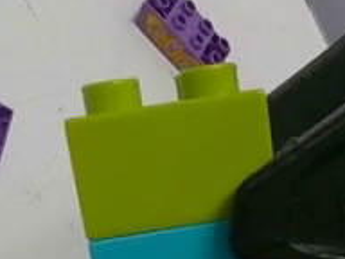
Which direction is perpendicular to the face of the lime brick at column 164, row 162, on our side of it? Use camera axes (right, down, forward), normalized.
(0.03, 0.03, -1.00)

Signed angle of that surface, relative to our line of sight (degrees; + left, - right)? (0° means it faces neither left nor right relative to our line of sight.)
-1

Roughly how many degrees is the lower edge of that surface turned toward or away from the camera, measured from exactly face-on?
4° away

